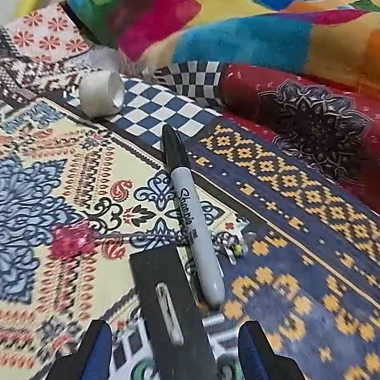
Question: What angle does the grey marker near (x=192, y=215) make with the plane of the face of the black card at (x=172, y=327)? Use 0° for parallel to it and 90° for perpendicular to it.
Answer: 1°.

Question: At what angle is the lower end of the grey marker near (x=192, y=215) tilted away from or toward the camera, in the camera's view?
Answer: 40° toward.

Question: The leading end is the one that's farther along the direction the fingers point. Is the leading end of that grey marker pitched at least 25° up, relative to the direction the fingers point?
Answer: Yes.

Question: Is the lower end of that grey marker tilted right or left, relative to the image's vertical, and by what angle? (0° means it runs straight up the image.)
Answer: 16° right.

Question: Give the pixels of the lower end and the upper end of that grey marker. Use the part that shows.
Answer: (x=217, y=307) and (x=166, y=123)

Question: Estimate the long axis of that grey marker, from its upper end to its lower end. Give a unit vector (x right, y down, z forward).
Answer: [0.21, 0.72, -0.66]

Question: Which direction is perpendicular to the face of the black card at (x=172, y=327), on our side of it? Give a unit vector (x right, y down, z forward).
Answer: [-0.05, -0.65, -0.76]

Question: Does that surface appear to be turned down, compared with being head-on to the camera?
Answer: No.

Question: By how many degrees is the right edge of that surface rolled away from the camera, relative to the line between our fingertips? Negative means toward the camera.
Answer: -6

